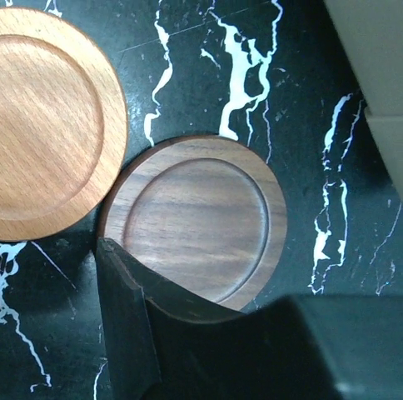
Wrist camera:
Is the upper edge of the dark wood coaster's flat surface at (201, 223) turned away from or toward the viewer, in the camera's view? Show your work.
Normal (right, down, forward): [0.50, 0.19, -0.85]
Result: Toward
